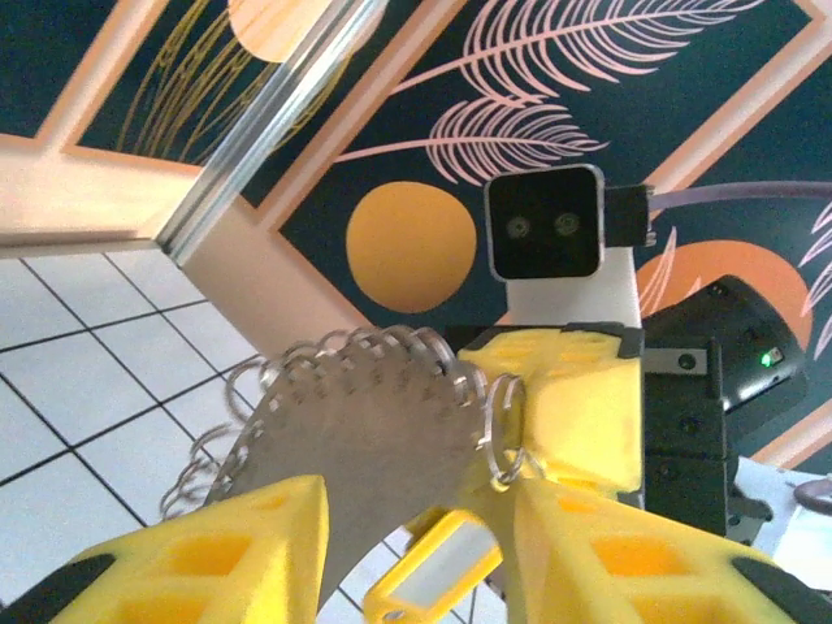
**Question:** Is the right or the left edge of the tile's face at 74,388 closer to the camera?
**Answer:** left

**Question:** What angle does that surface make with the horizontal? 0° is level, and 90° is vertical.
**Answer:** 0°

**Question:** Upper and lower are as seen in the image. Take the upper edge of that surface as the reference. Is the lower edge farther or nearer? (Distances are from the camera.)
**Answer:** nearer

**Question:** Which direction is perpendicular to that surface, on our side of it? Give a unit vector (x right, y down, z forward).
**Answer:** x=0.68, y=-0.69, z=-0.26

